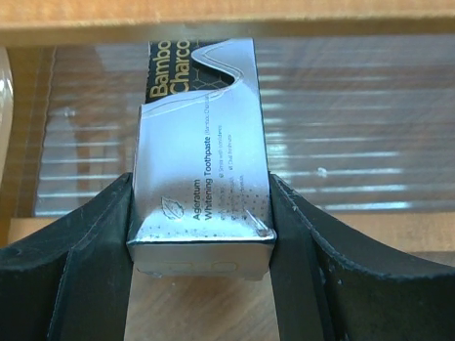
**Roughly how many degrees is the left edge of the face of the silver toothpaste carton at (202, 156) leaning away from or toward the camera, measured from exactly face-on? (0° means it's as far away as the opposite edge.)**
1° toward

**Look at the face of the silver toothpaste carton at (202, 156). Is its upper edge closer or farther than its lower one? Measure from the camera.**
farther

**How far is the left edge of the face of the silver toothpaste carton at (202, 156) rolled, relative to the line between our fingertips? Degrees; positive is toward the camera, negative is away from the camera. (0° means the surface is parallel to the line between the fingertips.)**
1

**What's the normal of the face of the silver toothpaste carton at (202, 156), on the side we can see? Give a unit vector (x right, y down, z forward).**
x=0.07, y=-0.45, z=-0.89

